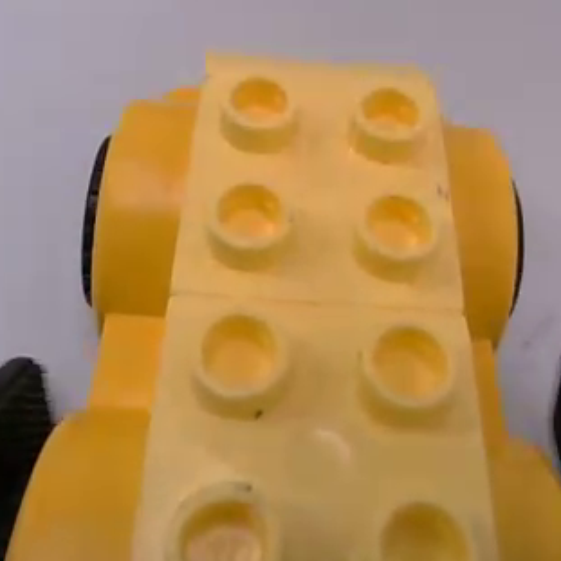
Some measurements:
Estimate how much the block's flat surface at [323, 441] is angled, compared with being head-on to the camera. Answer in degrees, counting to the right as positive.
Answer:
5
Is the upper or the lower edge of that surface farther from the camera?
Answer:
upper
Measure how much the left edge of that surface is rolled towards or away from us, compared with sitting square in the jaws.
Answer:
4° towards
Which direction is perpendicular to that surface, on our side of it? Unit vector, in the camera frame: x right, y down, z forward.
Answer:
x=0.04, y=-0.50, z=-0.87
